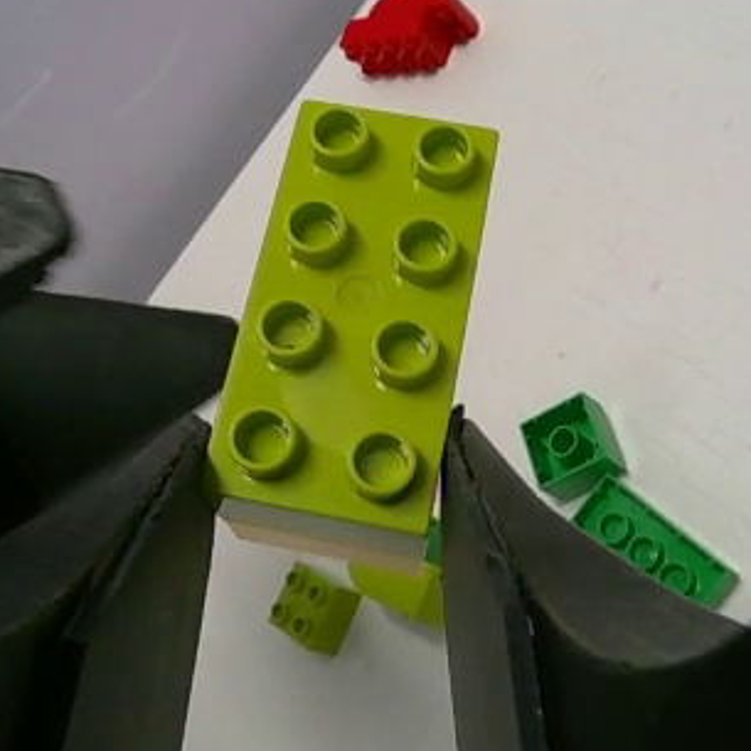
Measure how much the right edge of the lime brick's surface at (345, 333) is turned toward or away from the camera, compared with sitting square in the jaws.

0 degrees

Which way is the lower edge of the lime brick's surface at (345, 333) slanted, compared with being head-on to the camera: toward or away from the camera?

Toward

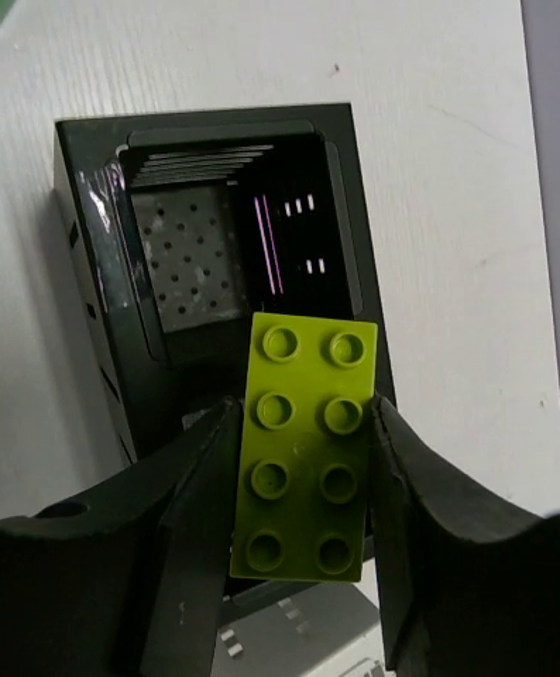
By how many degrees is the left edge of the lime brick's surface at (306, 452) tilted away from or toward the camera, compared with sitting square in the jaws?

Toward by 3 degrees

